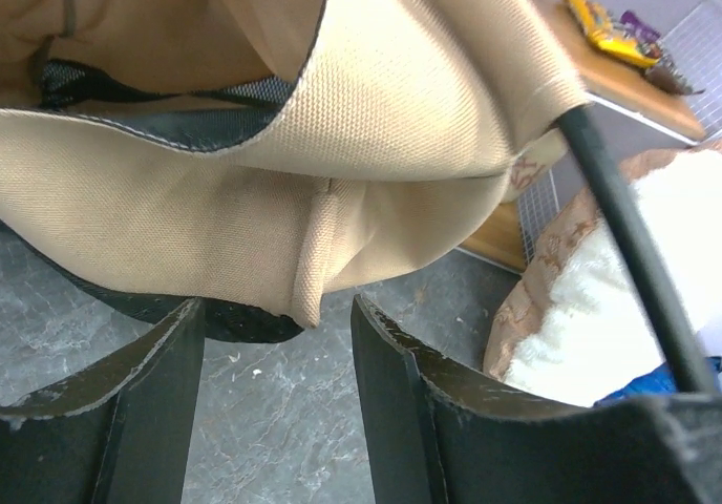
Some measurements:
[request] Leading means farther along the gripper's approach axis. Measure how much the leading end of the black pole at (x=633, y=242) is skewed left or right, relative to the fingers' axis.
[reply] Left by 24°
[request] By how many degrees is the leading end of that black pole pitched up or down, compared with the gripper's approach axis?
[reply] Up by 34°
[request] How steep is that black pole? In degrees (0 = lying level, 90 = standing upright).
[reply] 18°
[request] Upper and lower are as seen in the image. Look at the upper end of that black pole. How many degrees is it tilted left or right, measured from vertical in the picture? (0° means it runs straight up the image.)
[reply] Left by 25°
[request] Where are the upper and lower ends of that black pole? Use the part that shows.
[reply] (x=572, y=109) and (x=704, y=394)
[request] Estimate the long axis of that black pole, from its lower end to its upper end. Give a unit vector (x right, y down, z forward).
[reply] [-0.36, -0.93, 0.03]
